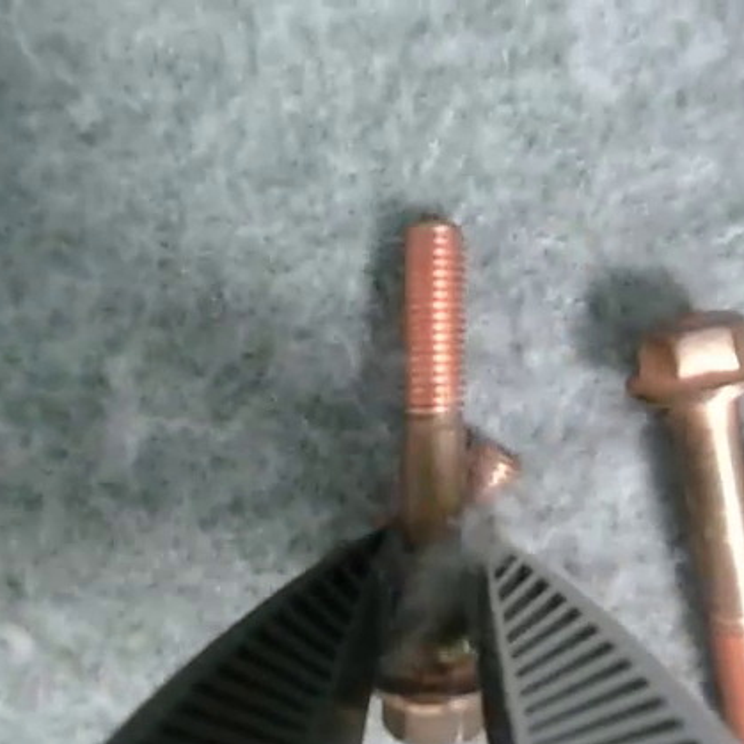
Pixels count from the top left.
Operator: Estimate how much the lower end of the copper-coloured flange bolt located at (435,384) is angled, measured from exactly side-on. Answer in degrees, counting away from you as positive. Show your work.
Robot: Ends: lower (438,544); upper (432,221)
Axis, upper to lower (right, down, forward): [0.02, 1.00, -0.04]
Result: -2
